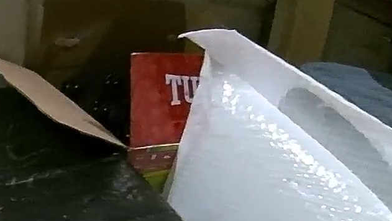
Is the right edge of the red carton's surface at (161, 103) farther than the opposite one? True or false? True
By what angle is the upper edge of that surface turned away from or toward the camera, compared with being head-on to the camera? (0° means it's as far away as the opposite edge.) 1 degree toward the camera
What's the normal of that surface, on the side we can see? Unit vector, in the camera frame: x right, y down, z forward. [0.69, 0.04, -0.73]
